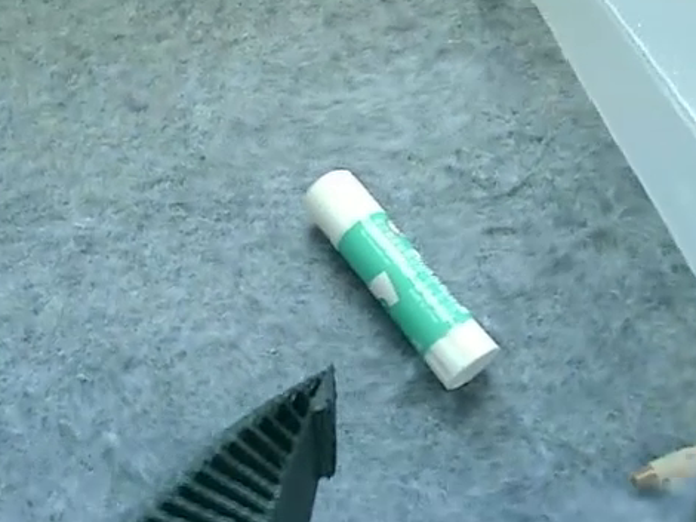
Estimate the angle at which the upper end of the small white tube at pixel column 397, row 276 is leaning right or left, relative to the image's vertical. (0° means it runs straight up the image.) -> 40 degrees left
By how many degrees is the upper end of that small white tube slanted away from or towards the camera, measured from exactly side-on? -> 22 degrees away
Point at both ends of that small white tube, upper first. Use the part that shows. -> column 317, row 180 and column 478, row 373
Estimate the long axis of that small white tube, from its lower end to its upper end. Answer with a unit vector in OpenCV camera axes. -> (-0.57, -0.71, 0.42)
